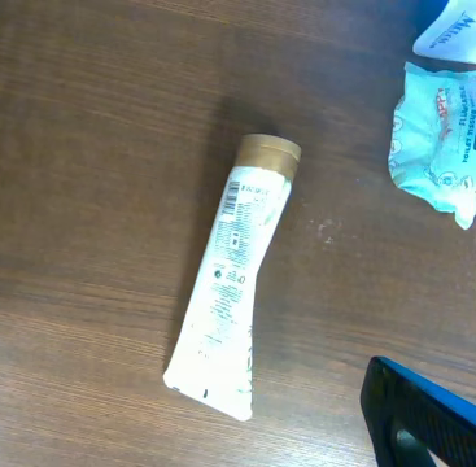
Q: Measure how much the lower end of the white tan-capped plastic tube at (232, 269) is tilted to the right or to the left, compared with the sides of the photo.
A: 16° left.
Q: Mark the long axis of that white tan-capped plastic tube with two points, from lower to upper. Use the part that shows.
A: (193, 404) and (269, 135)
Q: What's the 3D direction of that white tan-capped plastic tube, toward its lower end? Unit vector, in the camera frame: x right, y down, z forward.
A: x=-0.27, y=0.96, z=0.04
